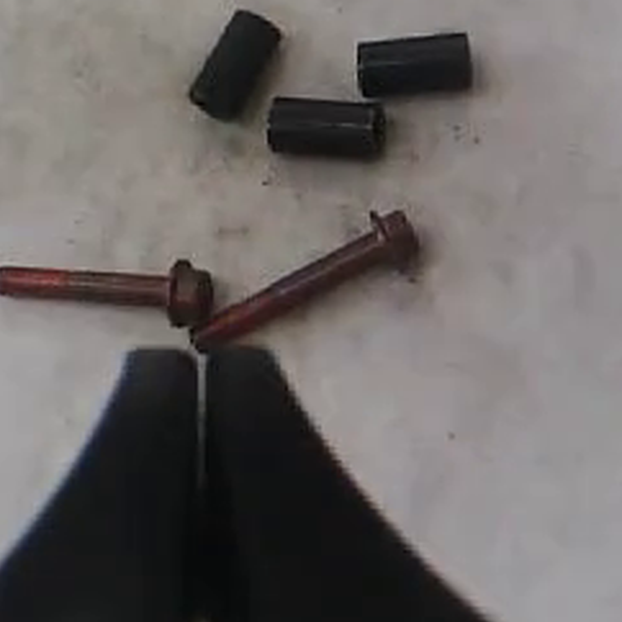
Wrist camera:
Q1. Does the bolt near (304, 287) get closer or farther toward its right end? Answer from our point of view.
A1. Closer.

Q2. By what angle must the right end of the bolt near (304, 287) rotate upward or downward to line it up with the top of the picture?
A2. Turn it 27° downward.

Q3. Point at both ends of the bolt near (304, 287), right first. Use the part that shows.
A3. (414, 231) and (194, 343)

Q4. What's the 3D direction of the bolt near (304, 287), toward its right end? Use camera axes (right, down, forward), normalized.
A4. x=0.88, y=-0.44, z=-0.18

